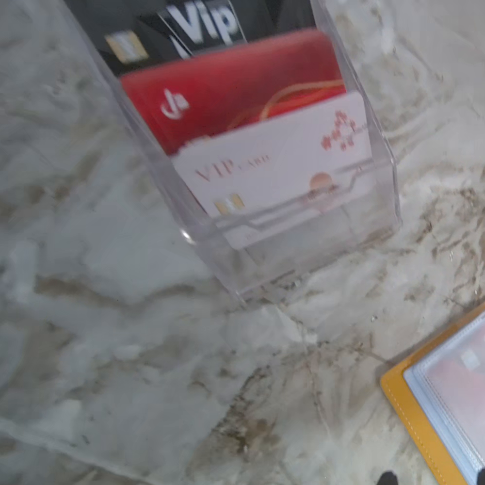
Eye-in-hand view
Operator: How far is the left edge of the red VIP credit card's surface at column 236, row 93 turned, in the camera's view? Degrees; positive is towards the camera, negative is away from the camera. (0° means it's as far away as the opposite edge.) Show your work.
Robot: Normal (right, down, forward): x=0.04, y=0.30, z=-0.95
Result: 3
